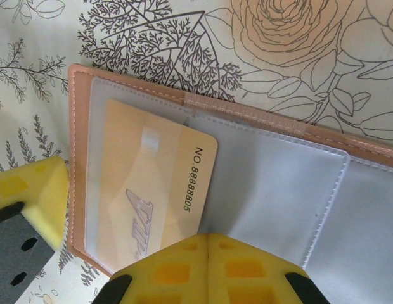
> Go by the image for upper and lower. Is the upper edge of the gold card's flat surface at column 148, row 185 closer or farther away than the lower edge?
closer
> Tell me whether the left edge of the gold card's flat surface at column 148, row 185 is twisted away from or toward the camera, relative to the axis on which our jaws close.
away from the camera
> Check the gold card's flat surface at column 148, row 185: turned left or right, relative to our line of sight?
left
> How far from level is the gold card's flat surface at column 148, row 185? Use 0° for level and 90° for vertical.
2 degrees
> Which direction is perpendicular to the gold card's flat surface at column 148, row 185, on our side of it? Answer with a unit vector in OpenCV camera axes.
[-0.47, 0.20, -0.86]
